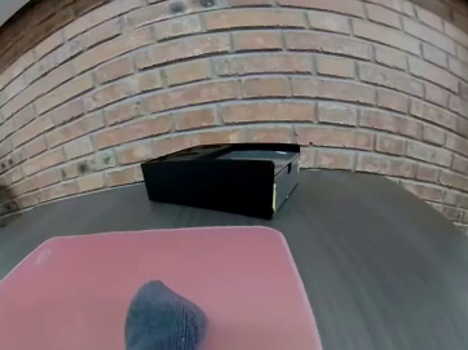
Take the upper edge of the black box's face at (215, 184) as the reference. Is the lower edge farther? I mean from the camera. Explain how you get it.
Normal (right, down, forward): [-0.41, 0.24, -0.88]
Result: yes
